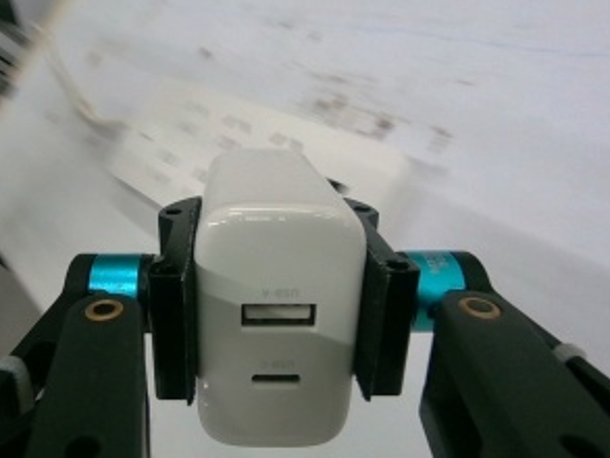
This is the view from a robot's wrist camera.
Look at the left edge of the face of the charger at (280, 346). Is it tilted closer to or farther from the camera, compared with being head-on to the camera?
Closer to the camera.
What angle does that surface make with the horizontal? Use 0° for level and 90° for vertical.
53°.
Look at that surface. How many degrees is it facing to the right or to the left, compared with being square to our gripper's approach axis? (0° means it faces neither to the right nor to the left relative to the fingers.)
To the left by 1°.
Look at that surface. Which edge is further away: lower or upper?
The lower edge.
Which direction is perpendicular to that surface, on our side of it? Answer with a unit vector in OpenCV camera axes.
[0.18, 0.33, -0.93]
